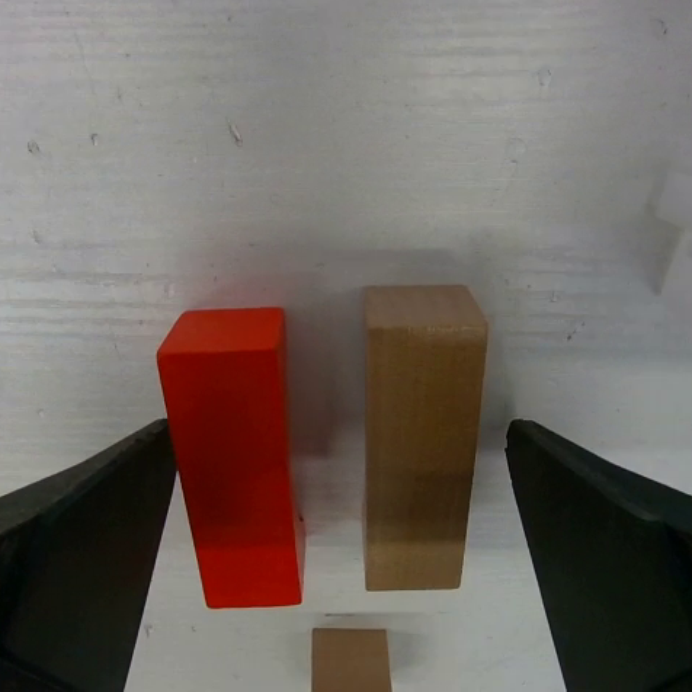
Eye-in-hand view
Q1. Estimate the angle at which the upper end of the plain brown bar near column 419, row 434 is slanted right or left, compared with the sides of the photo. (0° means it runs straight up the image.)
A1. 3° right

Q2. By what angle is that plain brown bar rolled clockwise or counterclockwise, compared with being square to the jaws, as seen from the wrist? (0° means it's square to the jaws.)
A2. 0°

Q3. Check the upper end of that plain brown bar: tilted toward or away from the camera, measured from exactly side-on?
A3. Toward

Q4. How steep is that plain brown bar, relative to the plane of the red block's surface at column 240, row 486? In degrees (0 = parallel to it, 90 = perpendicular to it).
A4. 1°

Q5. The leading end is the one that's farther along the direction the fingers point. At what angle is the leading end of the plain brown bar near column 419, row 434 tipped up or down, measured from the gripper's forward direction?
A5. 64° up

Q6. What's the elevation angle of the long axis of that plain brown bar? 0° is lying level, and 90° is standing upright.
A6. 2°

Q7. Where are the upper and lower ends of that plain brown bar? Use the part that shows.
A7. column 427, row 284 and column 410, row 593

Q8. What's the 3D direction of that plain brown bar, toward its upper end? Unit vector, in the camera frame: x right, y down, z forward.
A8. [-0.01, -0.92, -0.40]

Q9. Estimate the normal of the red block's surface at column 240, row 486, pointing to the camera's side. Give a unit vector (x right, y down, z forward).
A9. [0.03, 0.42, -0.91]

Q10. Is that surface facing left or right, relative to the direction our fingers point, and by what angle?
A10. 3° right

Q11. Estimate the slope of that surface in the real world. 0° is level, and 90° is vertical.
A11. 1°

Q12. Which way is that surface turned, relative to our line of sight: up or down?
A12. Down

